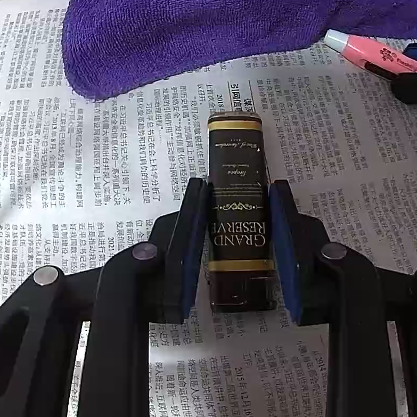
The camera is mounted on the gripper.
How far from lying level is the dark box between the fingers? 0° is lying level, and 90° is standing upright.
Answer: 1°
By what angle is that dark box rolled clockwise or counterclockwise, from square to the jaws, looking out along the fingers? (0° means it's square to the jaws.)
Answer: 3° counterclockwise
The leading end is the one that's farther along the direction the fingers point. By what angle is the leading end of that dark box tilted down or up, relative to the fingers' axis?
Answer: 46° up
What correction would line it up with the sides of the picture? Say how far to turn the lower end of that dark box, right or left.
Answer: Turn it 3° left
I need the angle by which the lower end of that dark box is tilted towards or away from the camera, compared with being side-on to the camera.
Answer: 11° towards
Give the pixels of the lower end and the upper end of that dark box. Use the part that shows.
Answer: [245, 312] and [235, 111]
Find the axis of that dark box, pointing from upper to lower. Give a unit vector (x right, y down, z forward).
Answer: x=0.02, y=0.98, z=-0.18
